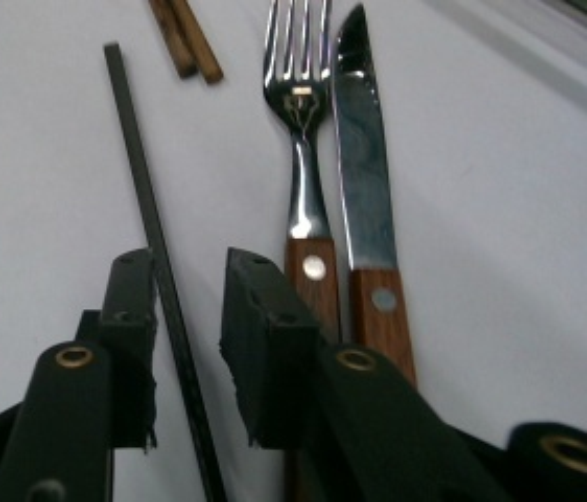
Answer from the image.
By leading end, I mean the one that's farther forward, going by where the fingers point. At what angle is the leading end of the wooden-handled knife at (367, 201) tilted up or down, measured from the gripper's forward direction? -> 47 degrees up.
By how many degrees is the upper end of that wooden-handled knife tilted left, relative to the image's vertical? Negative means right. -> 6
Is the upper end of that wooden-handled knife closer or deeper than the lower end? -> Deeper.
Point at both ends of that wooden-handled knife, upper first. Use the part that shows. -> (347, 10) and (385, 385)
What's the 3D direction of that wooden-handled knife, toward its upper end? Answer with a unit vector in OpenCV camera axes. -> x=-0.02, y=-0.90, z=0.44
